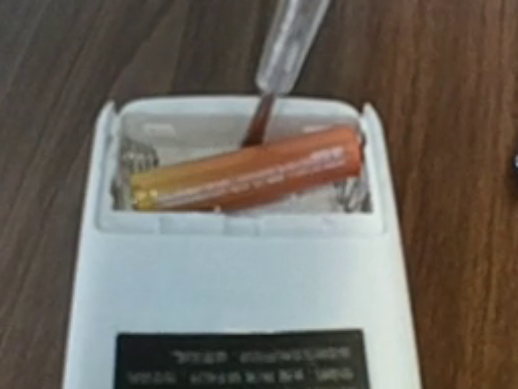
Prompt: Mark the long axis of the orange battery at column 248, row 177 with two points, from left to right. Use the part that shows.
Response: column 132, row 201 and column 363, row 151

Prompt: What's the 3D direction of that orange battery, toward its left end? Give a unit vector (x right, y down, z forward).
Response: (-0.96, 0.21, -0.16)

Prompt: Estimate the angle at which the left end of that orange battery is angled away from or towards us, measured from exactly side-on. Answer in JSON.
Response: {"direction": "towards", "degrees": 9}

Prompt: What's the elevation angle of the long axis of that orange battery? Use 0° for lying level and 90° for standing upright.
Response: 26 deg

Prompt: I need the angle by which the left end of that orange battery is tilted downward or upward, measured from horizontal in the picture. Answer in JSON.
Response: {"direction": "down", "degrees": 12}

